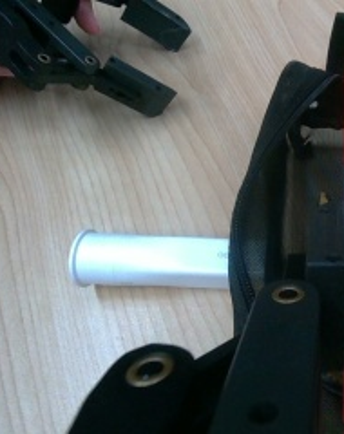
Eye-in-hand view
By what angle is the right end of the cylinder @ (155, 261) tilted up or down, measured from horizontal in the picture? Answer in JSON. {"direction": "down", "degrees": 2}
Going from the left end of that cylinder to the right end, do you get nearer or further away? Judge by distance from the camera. Nearer.
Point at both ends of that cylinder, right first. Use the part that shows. (230, 263) and (68, 259)
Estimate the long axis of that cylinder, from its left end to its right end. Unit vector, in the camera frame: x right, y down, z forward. x=0.96, y=0.04, z=-0.29
